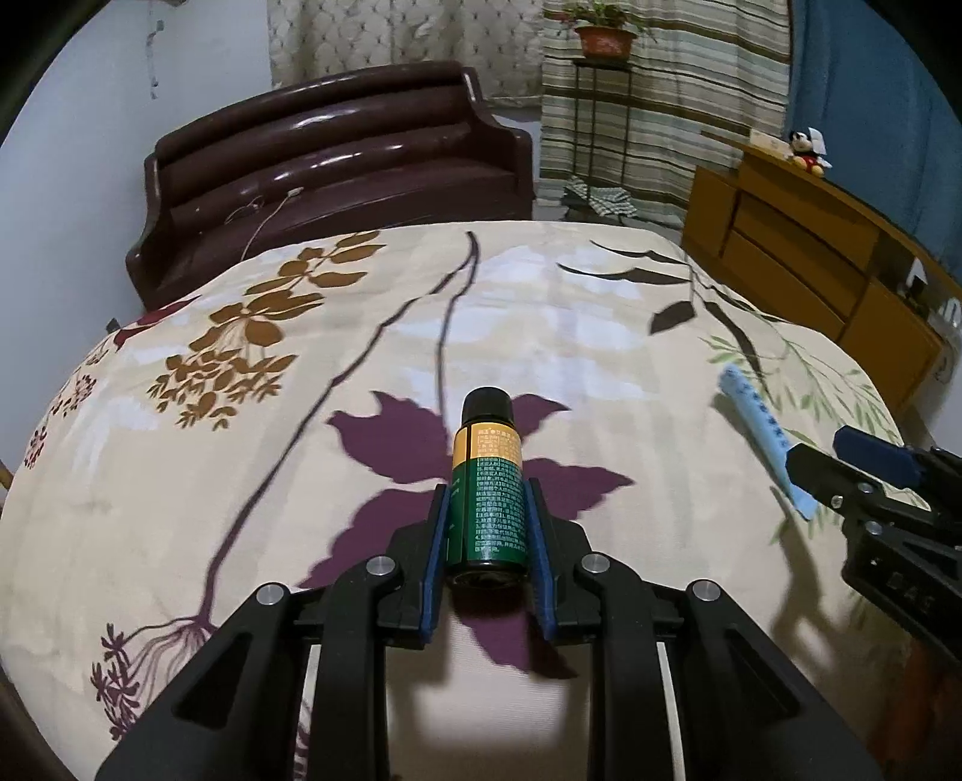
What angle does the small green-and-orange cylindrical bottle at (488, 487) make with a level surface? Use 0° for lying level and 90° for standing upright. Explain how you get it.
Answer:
Ends: upper (485, 387); lower (490, 587)
Axis, lower to upper (right, down, forward): x=0.00, y=-0.69, z=0.73
Up: x=-0.03, y=-0.69, z=-0.72
Result: 3 deg.
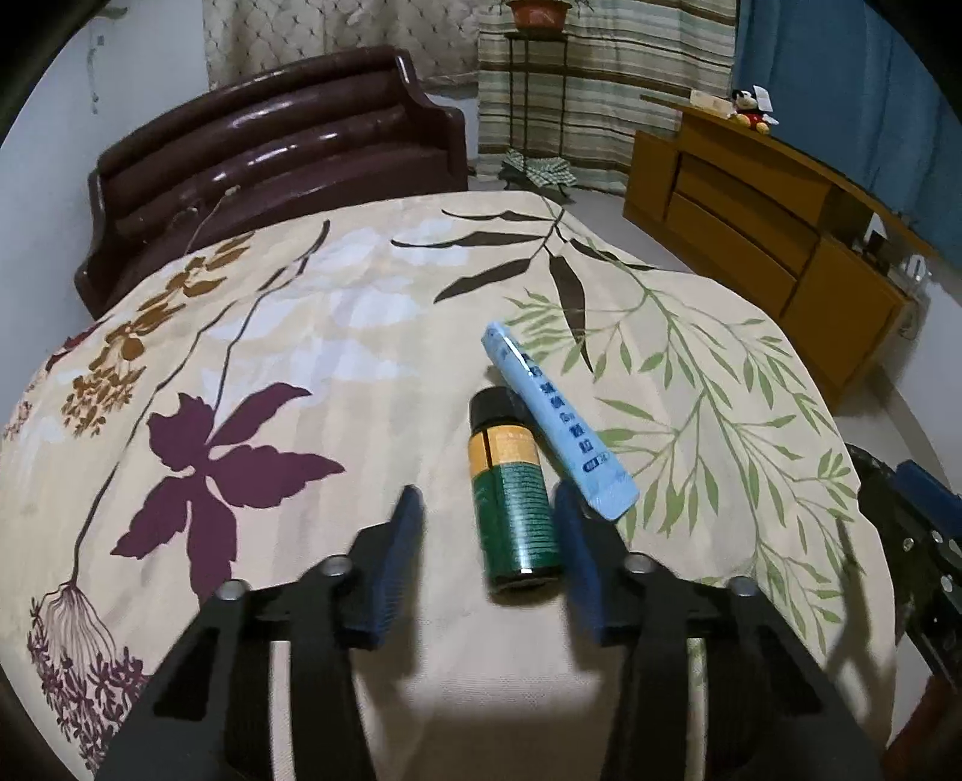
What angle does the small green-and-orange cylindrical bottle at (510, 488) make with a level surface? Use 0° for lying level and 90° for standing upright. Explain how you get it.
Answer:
Ends: upper (492, 386); lower (527, 590)
Axis, lower to upper (right, down, forward): x=-0.11, y=-0.73, z=0.67
Up: x=-0.02, y=-0.64, z=-0.77
Result: 2 deg.
